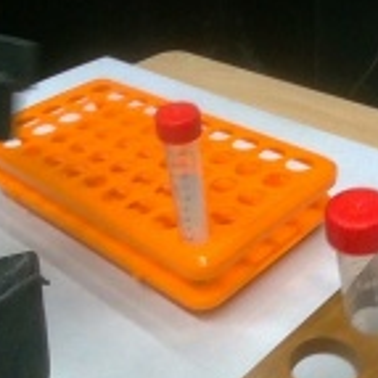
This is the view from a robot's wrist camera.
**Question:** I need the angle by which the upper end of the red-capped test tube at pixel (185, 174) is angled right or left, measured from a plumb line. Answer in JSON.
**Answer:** {"direction": "none", "degrees": 0}

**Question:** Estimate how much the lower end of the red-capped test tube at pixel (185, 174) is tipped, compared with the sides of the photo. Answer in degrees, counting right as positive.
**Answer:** 9

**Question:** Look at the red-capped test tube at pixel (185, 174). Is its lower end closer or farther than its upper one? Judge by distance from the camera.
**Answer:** Farther.

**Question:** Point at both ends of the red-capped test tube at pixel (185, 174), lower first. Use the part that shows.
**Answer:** (196, 243) and (174, 103)

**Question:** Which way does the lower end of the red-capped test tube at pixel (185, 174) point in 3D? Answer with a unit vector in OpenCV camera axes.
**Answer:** (0.12, 0.80, 0.59)

